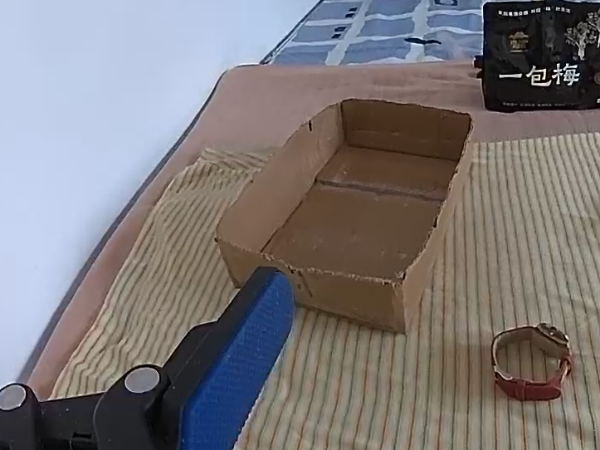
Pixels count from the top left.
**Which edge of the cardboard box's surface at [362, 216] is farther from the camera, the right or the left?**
left

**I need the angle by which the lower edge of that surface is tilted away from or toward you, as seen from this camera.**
toward by 51°

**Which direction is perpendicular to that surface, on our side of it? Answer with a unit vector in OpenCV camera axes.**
x=-0.18, y=-0.76, z=-0.63

